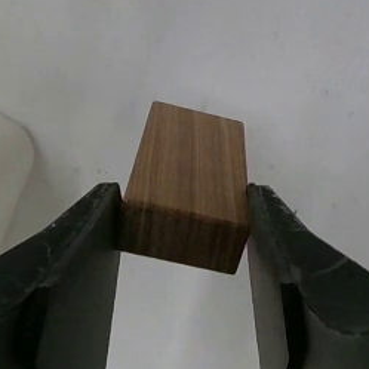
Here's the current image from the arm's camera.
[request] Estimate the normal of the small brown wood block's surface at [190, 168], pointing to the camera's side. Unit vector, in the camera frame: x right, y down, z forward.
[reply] [0.19, -0.83, -0.52]
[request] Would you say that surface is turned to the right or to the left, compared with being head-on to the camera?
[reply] right
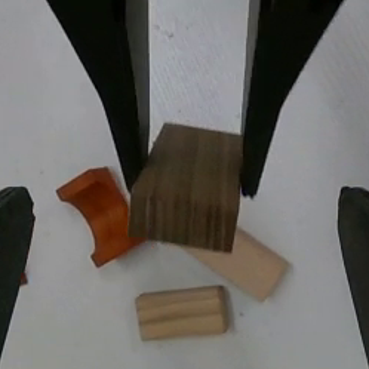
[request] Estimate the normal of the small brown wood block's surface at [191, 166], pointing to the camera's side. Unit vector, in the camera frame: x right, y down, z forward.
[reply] [0.08, -0.90, -0.42]
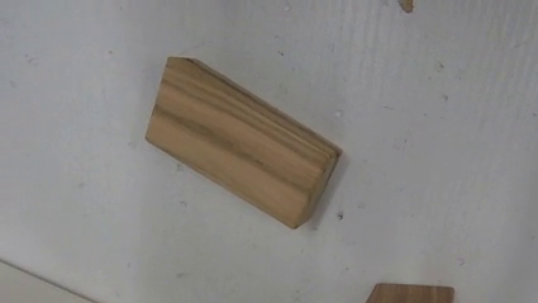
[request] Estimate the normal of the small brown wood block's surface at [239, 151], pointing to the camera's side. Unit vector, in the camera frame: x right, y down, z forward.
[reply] [-0.40, 0.10, -0.91]
